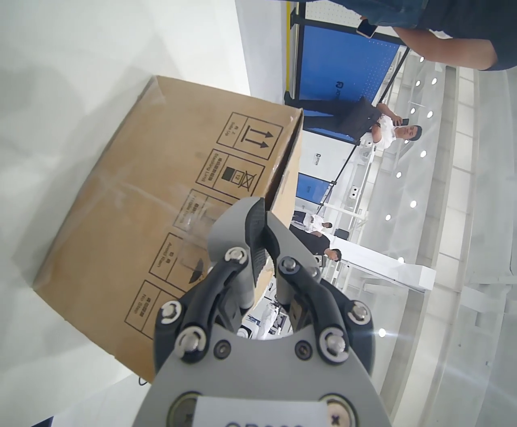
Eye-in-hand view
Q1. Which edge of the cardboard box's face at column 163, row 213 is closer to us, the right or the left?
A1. right

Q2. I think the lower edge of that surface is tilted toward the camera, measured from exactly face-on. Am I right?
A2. yes

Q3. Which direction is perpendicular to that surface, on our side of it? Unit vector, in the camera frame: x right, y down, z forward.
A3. [-0.14, -0.26, -0.96]

